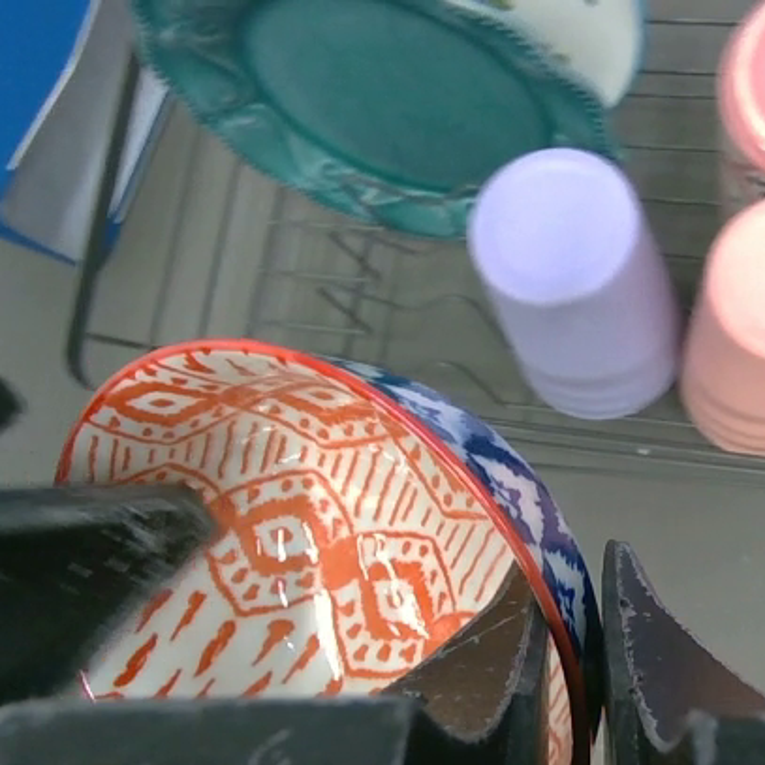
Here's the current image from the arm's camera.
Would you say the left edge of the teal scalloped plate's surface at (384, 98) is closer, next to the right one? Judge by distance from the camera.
no
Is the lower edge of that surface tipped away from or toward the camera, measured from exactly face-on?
away from the camera
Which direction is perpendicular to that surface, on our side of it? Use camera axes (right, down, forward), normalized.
[-0.24, 0.95, -0.19]
